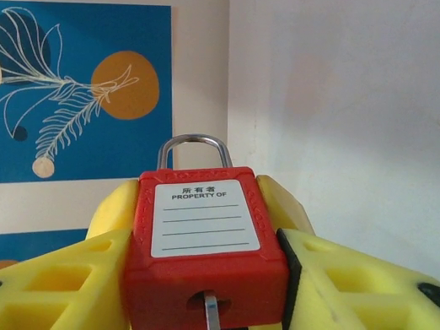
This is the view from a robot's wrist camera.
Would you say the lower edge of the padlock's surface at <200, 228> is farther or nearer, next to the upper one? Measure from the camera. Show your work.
Normal (right, down, forward): x=0.02, y=-0.82, z=-0.57
Result: Nearer.

